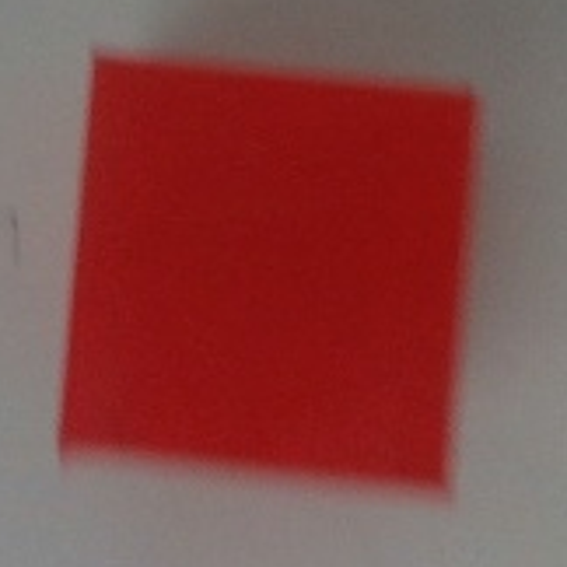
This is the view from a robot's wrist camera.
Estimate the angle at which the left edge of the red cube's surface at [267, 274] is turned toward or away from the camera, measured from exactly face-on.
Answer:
2° toward
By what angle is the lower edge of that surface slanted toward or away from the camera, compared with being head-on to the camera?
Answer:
1° toward
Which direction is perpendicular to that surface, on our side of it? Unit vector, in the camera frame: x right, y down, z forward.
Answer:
[0.05, -0.01, -1.00]
